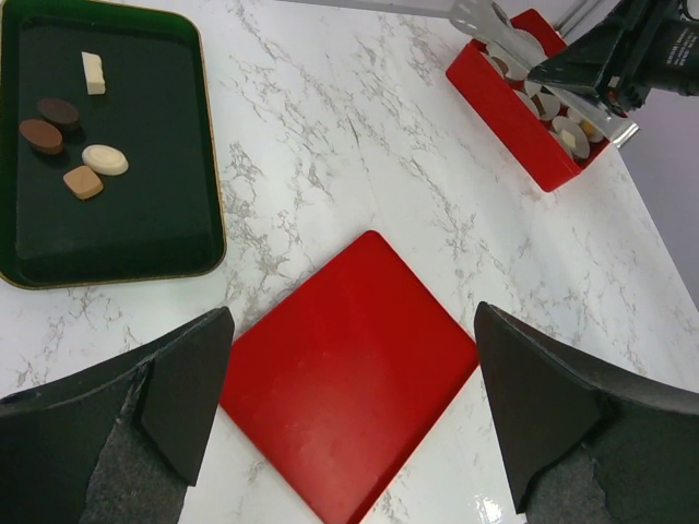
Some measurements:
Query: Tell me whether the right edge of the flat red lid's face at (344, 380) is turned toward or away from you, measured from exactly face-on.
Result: Away.
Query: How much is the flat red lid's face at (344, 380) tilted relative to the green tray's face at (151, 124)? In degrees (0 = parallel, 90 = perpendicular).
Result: 1 degree.
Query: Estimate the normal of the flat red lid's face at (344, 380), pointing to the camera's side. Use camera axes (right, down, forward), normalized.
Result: (0.35, -0.33, -0.88)
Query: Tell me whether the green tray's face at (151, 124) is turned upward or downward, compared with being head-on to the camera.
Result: Up.
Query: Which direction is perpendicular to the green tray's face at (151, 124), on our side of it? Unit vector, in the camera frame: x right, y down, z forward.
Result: (0.36, -0.34, -0.87)
